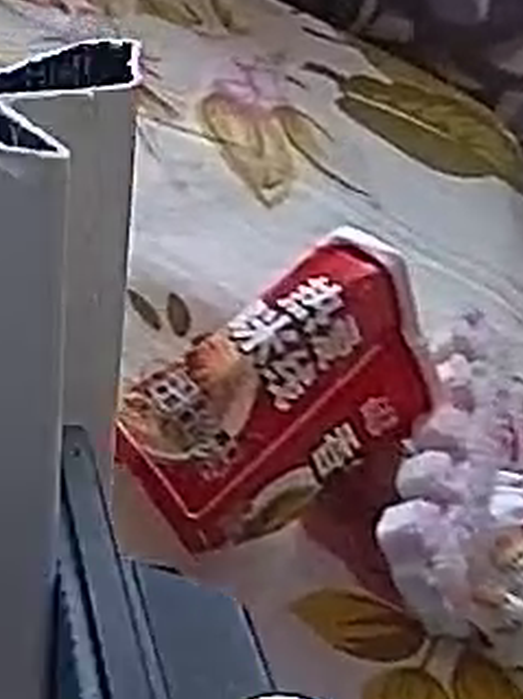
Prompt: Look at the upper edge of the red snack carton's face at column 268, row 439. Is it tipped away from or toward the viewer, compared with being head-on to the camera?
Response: Toward

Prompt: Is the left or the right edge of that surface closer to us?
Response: Left

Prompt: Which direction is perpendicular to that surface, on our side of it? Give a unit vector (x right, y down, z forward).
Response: (0.53, 0.15, -0.83)

